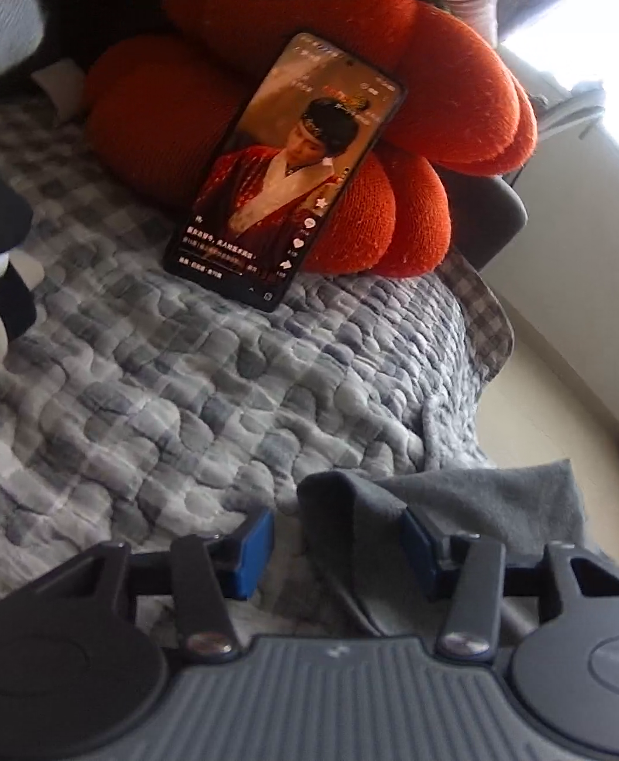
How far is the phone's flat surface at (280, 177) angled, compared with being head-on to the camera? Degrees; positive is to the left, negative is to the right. -7
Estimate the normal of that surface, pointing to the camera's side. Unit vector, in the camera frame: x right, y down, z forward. [0.18, 0.47, -0.86]
